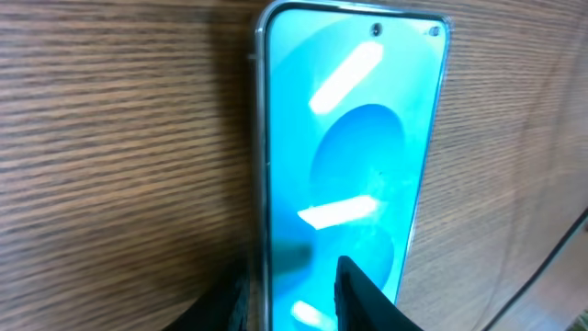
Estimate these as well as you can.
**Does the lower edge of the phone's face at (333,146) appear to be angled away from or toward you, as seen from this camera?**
Away from me

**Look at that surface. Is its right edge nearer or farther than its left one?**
Farther

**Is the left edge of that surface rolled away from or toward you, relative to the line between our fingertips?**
Toward me

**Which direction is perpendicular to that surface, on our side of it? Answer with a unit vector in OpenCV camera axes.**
(0.47, 0.33, -0.82)

